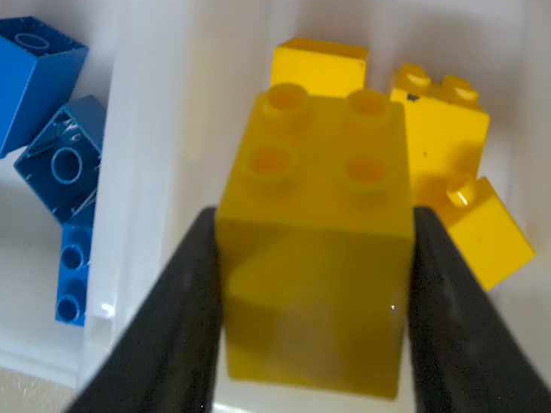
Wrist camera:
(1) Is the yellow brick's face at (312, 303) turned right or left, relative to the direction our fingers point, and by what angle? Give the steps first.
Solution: Normal (right, down, forward): x=-0.14, y=0.59, z=-0.80
Fingers: x=0.05, y=-0.78, z=0.62
Result: 5 deg left.
